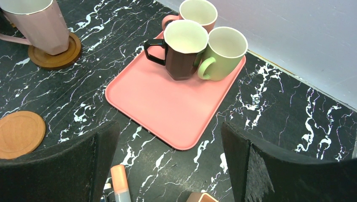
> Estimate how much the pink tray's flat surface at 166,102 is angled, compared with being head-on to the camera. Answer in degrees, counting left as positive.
-3
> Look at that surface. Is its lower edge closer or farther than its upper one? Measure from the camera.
closer
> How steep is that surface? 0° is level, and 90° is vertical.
0 deg
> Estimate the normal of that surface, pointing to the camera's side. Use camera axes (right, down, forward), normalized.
[0.11, -0.43, -0.90]
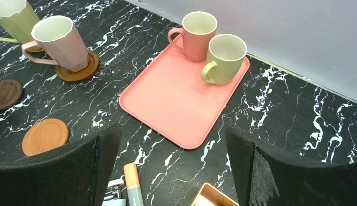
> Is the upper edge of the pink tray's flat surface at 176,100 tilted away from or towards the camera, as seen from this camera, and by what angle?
away by 31 deg
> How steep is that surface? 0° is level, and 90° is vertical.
0 deg
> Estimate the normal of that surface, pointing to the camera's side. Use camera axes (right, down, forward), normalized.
[0.00, -0.50, -0.87]
